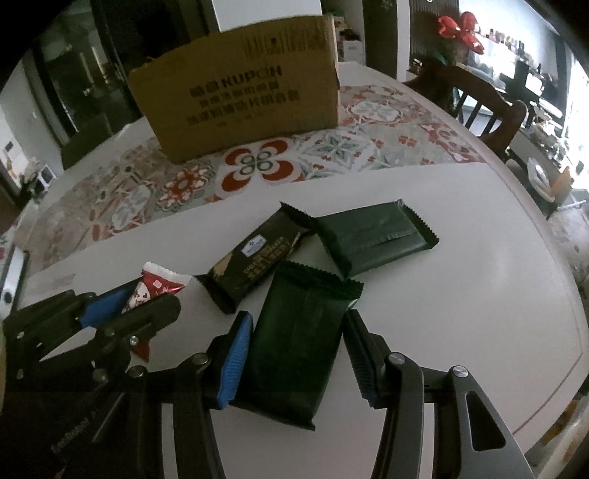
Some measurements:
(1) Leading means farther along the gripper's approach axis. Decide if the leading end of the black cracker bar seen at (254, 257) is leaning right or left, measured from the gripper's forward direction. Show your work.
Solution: Ends: upper (297, 213); lower (212, 301)
Axis, lower to upper (right, down, forward): (0.64, -0.67, 0.38)
Fingers: (0.01, -0.19, 0.98)
Result: Right.
